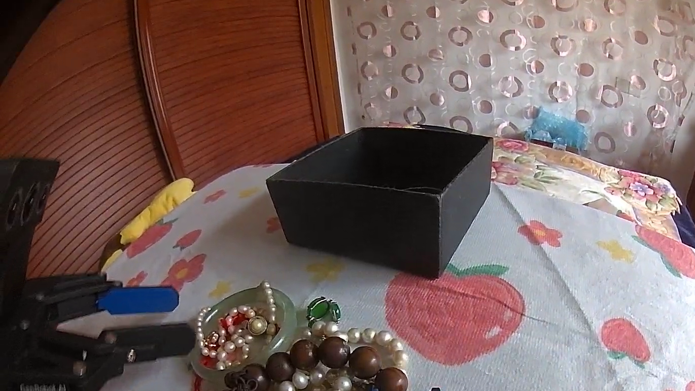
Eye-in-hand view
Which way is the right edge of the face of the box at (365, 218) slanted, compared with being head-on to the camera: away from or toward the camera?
Toward the camera
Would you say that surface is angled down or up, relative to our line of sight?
Down
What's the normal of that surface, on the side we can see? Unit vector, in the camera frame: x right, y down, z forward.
x=-0.55, y=0.44, z=-0.71
